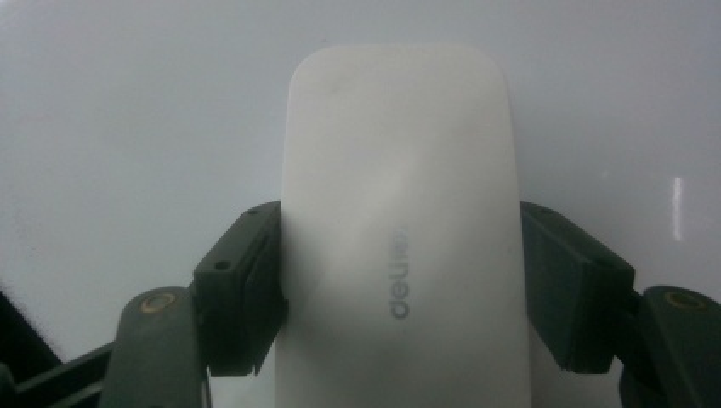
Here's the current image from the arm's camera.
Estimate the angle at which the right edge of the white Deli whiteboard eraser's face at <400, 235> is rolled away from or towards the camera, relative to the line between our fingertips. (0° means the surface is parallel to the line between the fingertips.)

towards by 3°

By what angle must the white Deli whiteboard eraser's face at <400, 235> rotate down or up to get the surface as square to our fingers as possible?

turn it down by 29°

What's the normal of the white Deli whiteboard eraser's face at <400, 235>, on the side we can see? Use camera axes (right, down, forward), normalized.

[-0.06, -0.21, -0.98]

